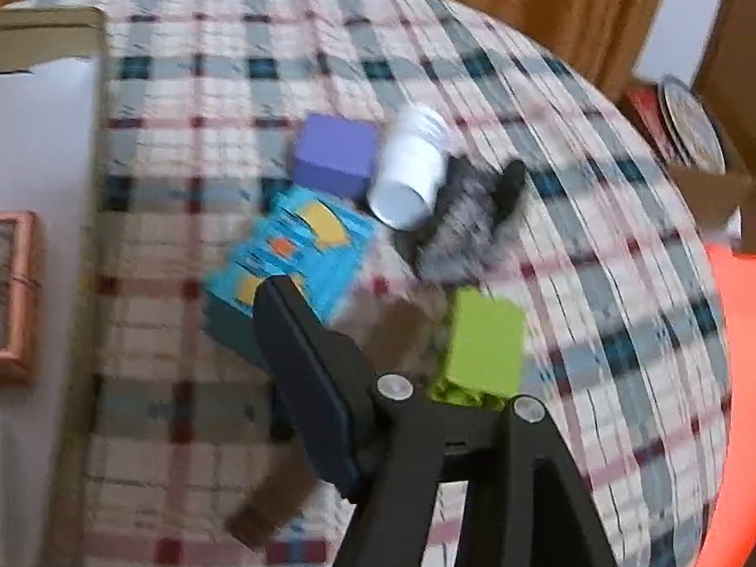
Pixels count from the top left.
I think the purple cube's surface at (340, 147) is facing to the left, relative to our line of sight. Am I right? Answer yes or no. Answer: no
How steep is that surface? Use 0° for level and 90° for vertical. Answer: 3°
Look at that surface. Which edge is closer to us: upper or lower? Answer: the lower edge
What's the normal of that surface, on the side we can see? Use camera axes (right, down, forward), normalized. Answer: (0.25, -0.51, -0.82)
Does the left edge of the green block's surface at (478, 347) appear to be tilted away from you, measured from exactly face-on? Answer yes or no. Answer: no
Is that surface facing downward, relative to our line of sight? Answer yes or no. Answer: no
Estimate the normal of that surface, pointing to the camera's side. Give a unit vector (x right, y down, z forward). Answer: (0.28, -0.53, -0.80)
